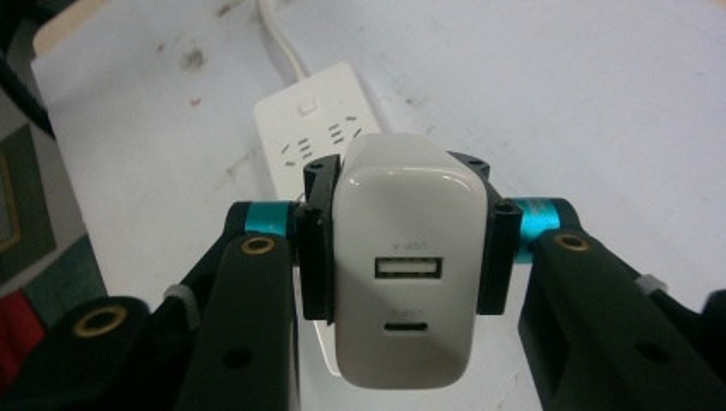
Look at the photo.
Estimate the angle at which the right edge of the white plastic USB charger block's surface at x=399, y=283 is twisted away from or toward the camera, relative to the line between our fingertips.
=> 1 degree toward
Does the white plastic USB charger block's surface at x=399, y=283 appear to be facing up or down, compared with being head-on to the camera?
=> down
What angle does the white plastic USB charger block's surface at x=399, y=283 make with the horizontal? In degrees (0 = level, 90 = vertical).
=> 38 degrees
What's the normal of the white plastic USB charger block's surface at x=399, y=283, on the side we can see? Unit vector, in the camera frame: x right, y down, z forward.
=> x=-0.02, y=0.27, z=-0.96
